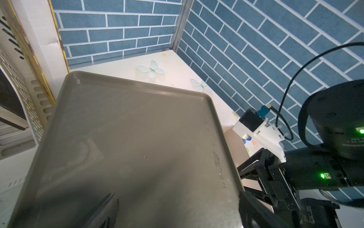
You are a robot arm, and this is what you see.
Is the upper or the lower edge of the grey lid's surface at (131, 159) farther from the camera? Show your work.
Normal (right, down, forward): x=0.37, y=-0.57, z=-0.73
Result: upper

